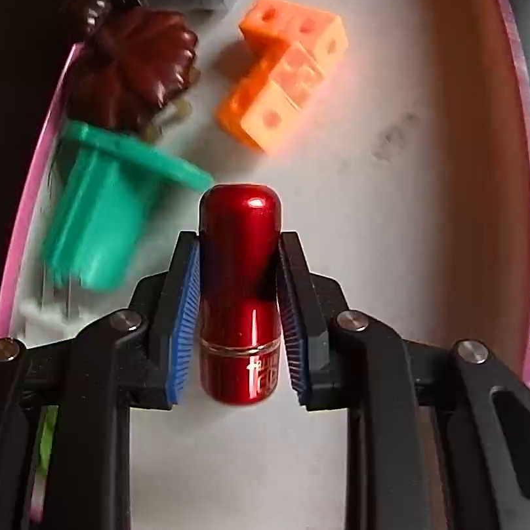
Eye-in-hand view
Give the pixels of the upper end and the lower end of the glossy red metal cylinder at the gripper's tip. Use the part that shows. <241, 183> and <237, 405>
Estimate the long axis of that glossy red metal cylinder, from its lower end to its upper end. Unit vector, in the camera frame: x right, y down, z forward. [0.02, -0.98, -0.18]
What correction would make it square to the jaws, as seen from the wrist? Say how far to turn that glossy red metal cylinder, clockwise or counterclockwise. Turn it 1 deg counterclockwise.
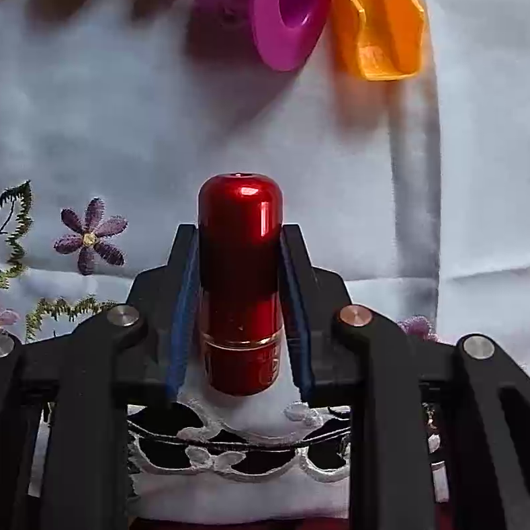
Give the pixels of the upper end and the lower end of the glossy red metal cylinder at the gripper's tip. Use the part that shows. <241, 173> and <238, 395>
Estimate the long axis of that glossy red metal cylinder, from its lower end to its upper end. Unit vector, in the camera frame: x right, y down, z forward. [0.02, -0.93, -0.36]
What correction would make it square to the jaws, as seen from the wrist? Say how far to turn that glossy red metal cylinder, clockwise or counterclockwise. 0 deg.
